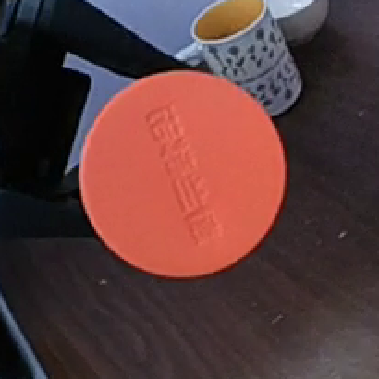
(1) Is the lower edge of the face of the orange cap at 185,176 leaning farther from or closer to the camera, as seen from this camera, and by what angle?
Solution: farther from the camera by 6°
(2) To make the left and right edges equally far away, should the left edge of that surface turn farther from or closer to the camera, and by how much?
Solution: turn it farther from the camera by 7°
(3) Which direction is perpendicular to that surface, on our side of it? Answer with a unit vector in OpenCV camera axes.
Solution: (0.13, 0.13, -0.98)
